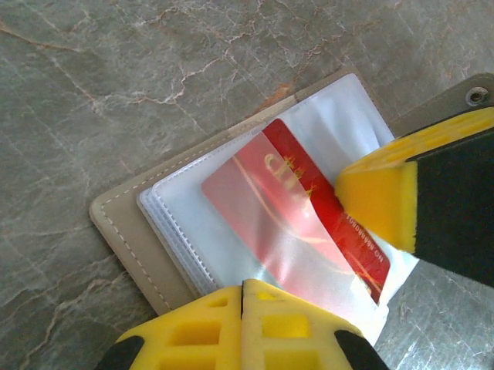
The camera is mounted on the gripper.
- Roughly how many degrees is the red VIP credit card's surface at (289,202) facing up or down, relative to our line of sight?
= up by 17°
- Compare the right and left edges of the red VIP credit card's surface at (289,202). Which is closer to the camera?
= left
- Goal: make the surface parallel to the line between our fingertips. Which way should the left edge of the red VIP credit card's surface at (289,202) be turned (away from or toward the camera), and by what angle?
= turn it away from the camera by 29°
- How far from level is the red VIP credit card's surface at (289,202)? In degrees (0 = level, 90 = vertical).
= 3°
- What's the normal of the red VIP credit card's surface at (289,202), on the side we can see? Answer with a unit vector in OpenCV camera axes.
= [0.47, -0.29, -0.83]
